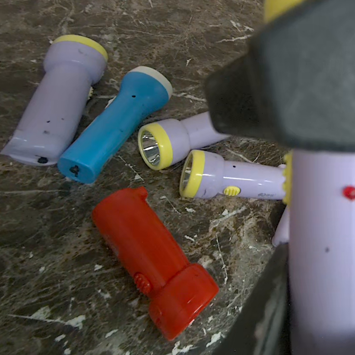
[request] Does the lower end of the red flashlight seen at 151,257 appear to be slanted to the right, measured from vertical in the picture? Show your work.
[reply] Ends: lower 194,318; upper 107,196
Result: yep
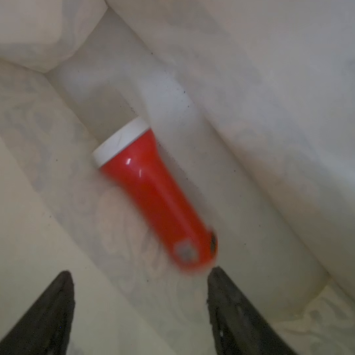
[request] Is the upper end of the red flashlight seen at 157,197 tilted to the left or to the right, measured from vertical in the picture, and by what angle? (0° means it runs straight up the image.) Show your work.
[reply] Ends: upper 113,134; lower 207,268
Result: to the left by 35 degrees
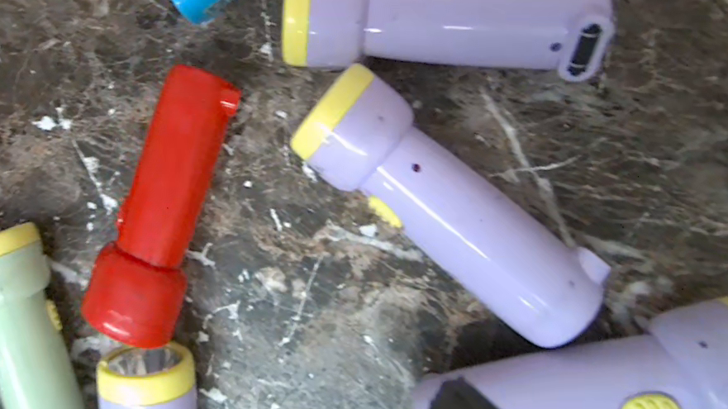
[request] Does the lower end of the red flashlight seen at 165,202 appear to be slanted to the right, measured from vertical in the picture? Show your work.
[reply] Ends: lower 121,342; upper 205,71
Result: nope
